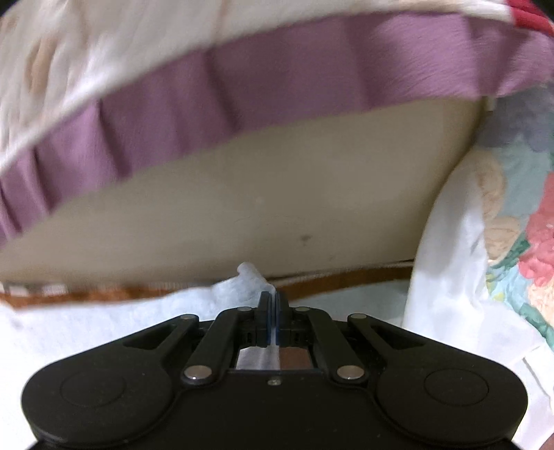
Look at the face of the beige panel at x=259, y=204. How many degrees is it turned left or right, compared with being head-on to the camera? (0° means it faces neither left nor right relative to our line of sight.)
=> right by 5 degrees
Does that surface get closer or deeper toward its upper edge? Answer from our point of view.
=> closer
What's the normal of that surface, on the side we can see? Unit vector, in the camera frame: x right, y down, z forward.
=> (0.12, 0.68, -0.73)
